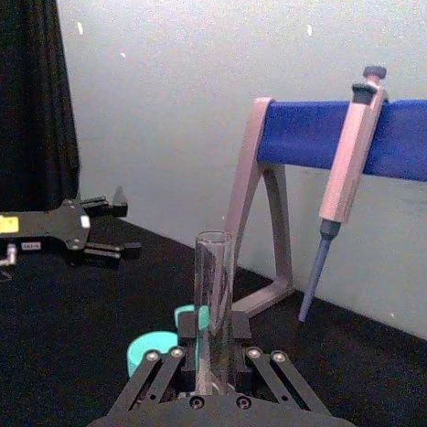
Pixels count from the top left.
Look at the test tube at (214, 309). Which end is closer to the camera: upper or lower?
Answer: upper
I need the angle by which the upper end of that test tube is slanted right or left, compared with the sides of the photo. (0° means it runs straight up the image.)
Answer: 2° right
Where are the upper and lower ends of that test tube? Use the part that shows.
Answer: (216, 231) and (211, 395)
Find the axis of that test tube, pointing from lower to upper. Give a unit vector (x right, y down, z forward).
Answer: x=0.03, y=-0.98, z=-0.17
